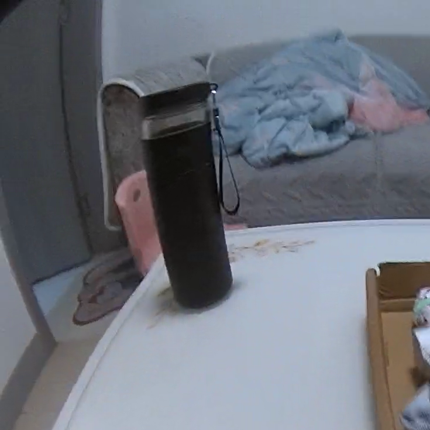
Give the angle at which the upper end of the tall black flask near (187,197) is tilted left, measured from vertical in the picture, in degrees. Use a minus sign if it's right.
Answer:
7
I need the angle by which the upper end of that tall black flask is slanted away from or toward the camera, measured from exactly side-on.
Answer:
toward by 15 degrees
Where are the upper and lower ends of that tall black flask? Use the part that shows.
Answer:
(179,87) and (206,306)
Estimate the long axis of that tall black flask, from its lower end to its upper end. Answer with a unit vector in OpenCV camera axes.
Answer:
x=-0.17, y=-0.94, z=-0.30
